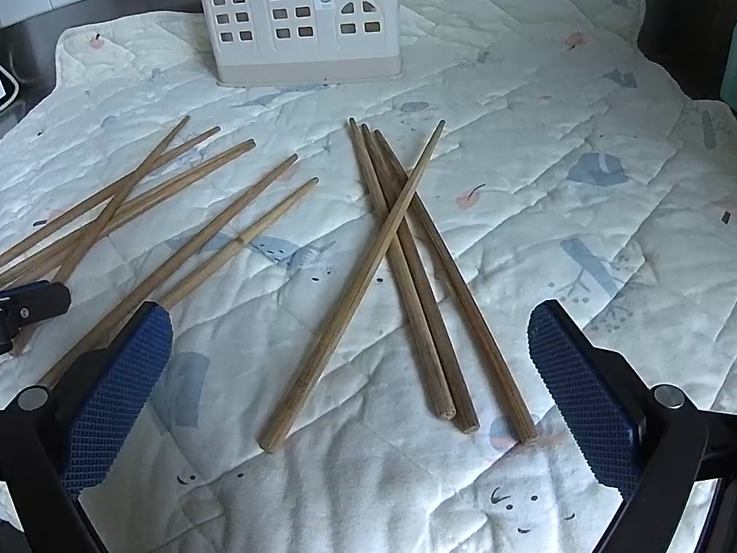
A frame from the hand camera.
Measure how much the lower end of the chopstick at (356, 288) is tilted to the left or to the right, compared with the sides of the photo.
29° to the left
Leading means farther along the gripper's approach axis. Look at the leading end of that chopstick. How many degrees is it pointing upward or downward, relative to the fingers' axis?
26° upward
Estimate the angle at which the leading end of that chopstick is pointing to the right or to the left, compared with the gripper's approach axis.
27° to the right
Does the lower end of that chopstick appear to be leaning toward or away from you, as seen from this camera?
toward me
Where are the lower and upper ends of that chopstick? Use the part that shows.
(263, 449) and (443, 122)
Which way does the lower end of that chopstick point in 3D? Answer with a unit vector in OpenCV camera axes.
[-0.38, 0.73, -0.57]
